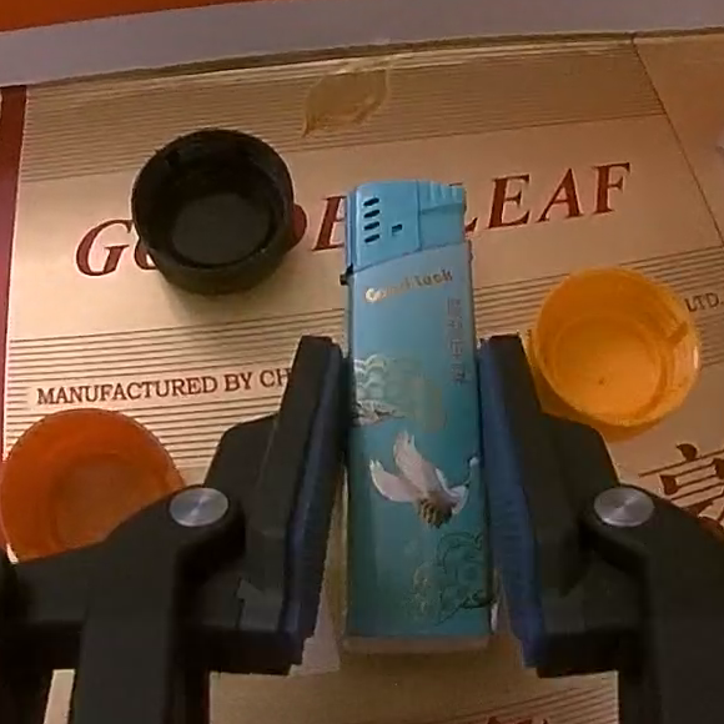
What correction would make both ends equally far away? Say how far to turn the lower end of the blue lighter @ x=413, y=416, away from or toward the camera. Turn it 19° away from the camera
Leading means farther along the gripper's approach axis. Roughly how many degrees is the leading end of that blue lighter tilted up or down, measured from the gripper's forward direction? 39° up
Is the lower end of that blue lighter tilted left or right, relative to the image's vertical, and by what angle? 2° right
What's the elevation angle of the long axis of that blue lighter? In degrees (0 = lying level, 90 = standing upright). 2°
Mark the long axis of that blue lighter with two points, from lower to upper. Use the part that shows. x=421, y=649 and x=405, y=181
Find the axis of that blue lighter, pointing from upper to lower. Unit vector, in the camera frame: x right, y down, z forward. (0.00, 0.93, -0.36)
